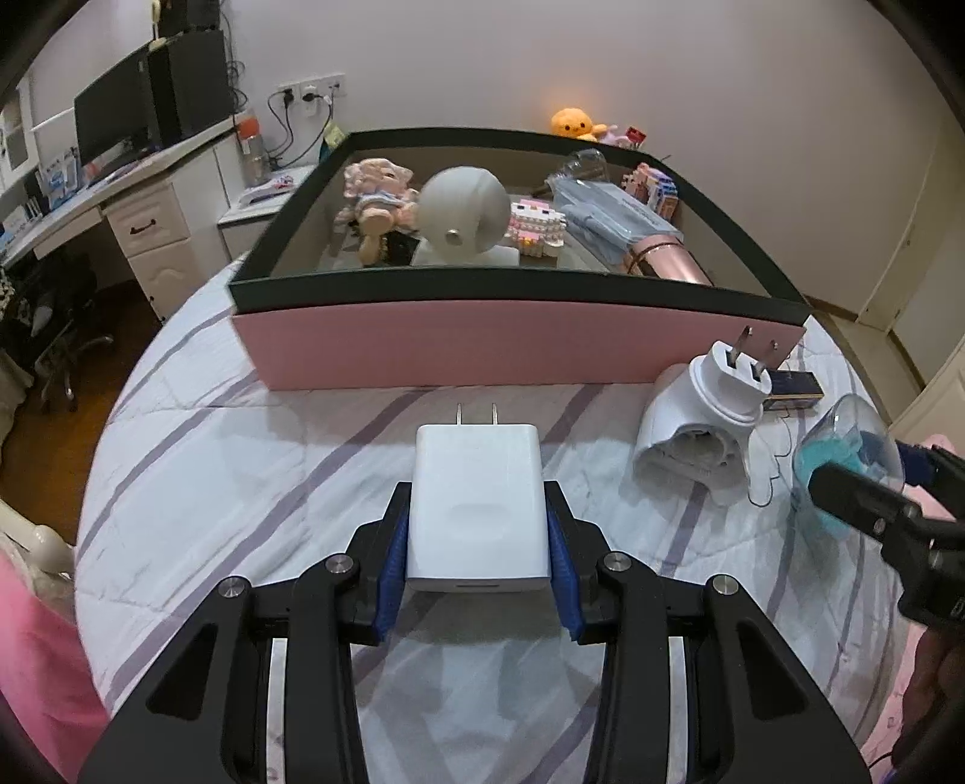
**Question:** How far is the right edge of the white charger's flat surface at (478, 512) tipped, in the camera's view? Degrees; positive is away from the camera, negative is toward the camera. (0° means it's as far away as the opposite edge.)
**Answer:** 2

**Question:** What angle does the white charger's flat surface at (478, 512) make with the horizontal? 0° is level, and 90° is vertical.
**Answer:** 3 degrees

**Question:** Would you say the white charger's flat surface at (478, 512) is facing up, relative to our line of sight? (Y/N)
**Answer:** Y

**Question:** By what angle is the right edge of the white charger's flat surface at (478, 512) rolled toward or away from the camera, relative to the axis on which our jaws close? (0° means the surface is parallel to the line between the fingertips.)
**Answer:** 0 degrees

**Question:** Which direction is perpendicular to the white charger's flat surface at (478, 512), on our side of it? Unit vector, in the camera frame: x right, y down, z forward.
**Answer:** x=0.03, y=-0.61, z=-0.80

